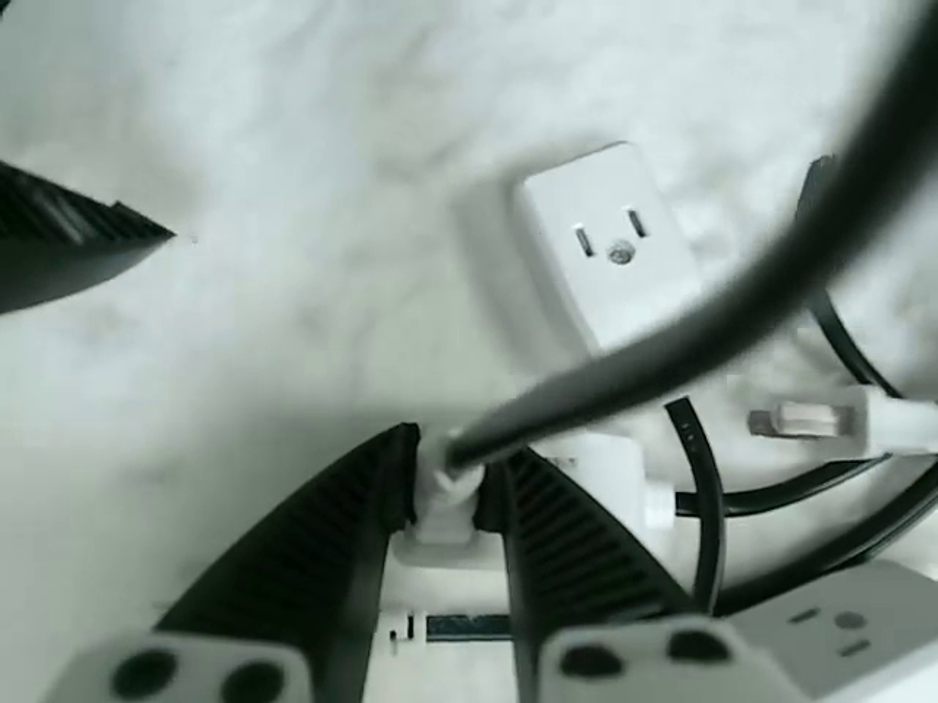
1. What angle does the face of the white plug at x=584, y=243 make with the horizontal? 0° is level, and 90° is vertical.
1 degree.
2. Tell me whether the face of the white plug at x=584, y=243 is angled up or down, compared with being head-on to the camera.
Up.
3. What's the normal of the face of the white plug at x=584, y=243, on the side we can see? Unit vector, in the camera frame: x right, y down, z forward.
x=0.06, y=-0.12, z=-0.99
